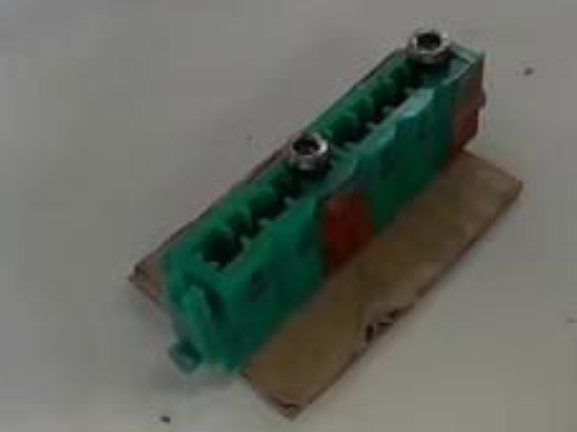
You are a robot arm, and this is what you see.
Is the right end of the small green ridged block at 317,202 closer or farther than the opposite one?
Farther.

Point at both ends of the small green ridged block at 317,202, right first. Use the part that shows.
475,48 and 165,350

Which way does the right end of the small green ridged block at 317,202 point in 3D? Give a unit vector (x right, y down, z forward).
(0.64, -0.62, 0.46)

